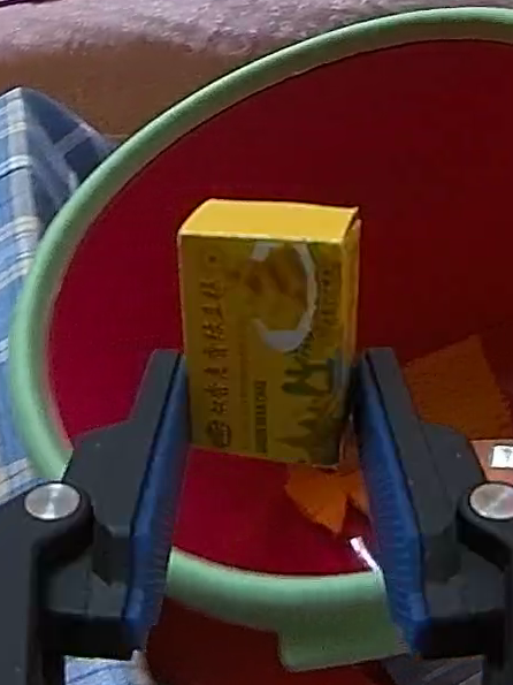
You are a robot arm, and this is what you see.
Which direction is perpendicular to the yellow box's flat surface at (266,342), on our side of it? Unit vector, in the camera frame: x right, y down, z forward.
[-0.23, 0.38, -0.90]
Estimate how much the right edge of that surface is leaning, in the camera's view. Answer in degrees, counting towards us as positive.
13
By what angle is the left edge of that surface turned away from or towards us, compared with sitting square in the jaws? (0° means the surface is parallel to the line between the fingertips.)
away by 12 deg
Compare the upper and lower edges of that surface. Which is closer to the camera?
upper
